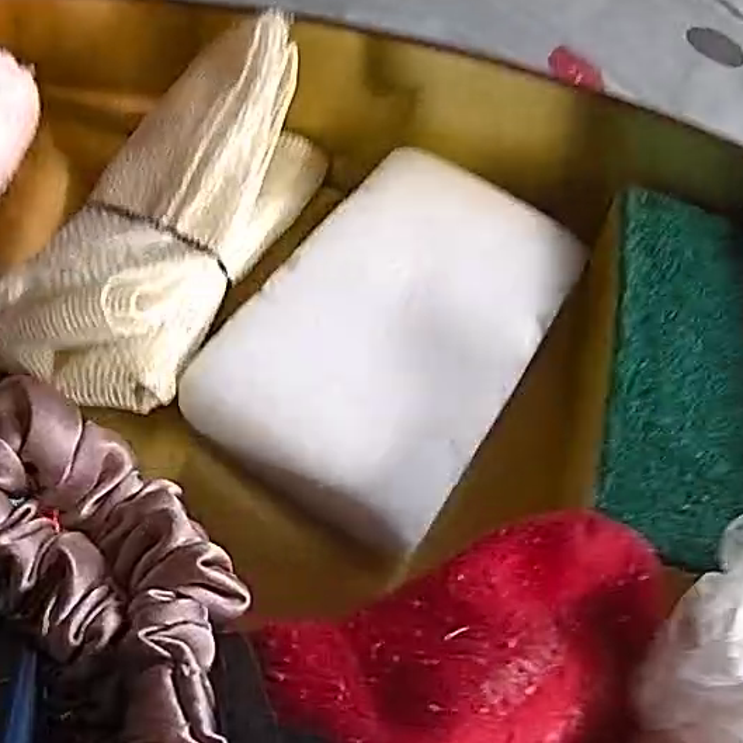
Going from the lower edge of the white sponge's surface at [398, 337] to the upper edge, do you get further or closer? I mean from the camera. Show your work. Normal (right, down, forward): [0.14, -0.56, -0.82]
Result: further
